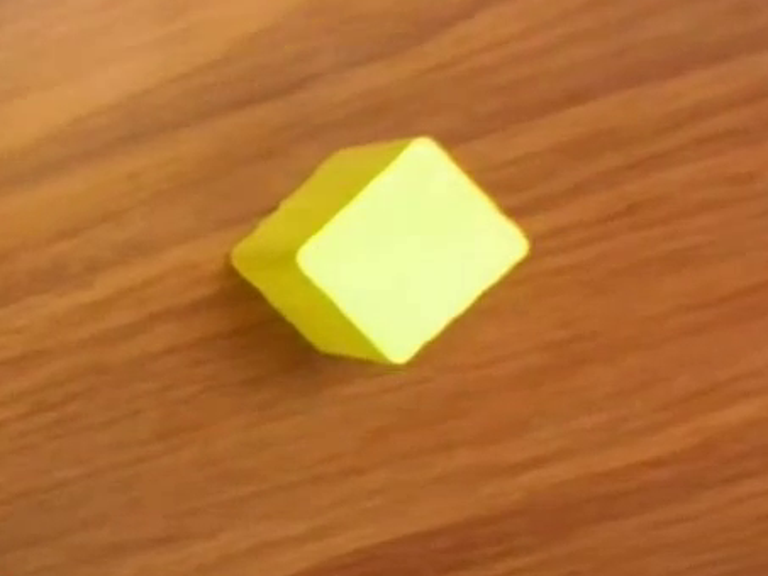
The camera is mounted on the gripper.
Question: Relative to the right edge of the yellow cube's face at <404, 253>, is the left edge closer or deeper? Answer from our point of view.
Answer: Closer

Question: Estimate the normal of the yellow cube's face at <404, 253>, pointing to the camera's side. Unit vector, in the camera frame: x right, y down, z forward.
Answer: (0.45, 0.05, -0.89)

